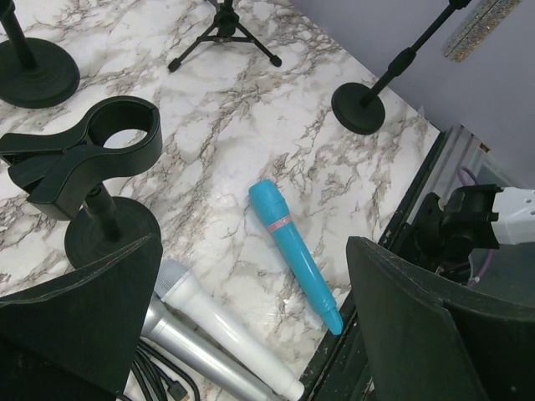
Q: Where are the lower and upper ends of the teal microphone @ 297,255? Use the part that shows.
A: 341,333 and 257,183
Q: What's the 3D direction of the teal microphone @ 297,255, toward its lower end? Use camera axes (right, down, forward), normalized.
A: [0.48, 0.87, -0.10]
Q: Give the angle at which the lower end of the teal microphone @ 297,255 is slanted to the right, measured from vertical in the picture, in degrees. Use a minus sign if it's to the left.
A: 29
